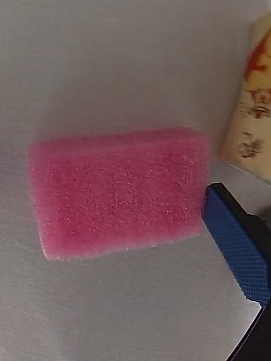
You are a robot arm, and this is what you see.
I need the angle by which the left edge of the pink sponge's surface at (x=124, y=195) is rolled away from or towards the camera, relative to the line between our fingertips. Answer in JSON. {"direction": "towards", "degrees": 4}
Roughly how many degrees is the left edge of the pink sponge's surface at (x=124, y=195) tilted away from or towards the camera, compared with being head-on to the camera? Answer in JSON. {"direction": "towards", "degrees": 14}
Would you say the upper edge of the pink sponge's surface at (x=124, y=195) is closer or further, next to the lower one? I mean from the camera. Closer.
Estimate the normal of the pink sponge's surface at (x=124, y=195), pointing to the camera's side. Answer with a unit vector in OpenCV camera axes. [0.27, 0.28, -0.92]
